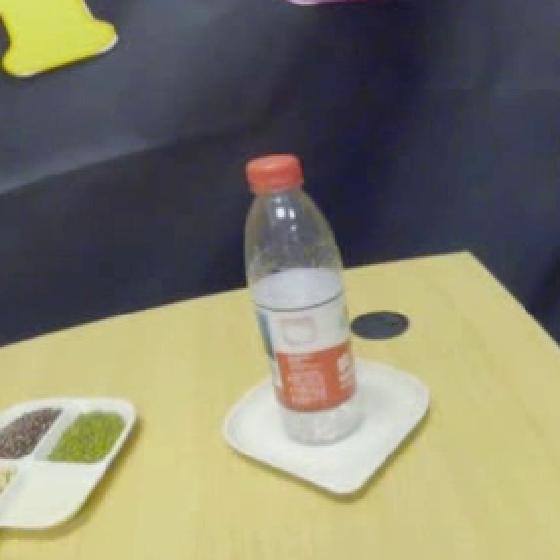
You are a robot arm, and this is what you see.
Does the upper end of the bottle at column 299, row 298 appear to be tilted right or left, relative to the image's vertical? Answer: left
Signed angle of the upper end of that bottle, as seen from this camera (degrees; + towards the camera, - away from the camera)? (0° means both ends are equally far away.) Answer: 18
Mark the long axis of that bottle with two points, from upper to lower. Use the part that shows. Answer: column 268, row 156 and column 326, row 443
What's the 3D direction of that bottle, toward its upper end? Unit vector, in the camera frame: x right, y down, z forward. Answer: x=-0.17, y=-0.95, z=-0.25
